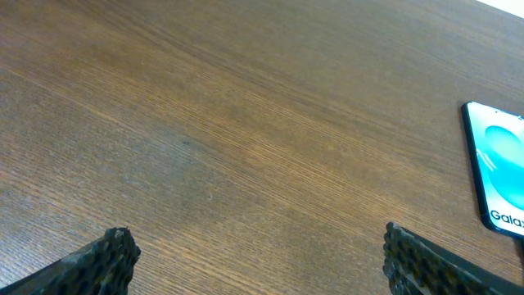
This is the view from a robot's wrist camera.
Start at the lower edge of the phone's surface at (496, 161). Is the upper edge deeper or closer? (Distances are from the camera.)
deeper
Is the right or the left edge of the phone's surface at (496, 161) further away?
right
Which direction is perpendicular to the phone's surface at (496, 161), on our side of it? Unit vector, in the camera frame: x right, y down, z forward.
[0.15, -0.51, -0.85]
